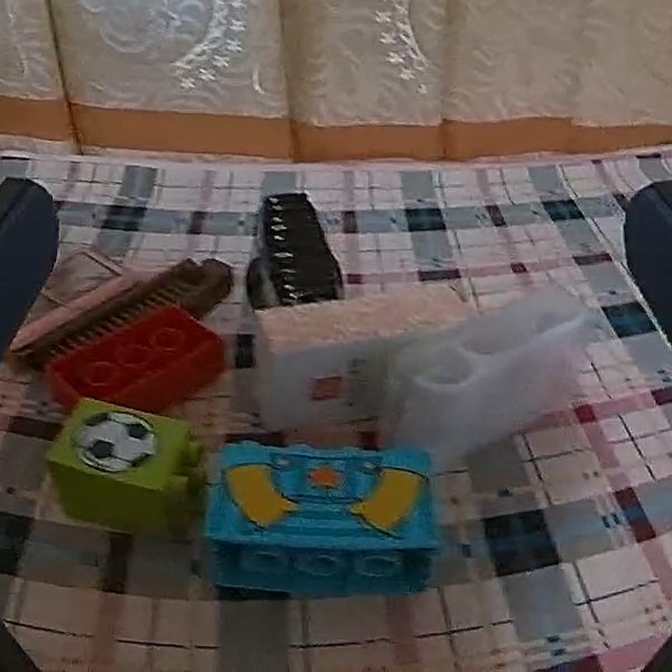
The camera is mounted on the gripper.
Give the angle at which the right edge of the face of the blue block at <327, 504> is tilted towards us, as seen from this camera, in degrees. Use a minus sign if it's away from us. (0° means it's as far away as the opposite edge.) -1
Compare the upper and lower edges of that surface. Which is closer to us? the lower edge
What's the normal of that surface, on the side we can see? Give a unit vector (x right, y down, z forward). [0.02, -0.75, -0.66]
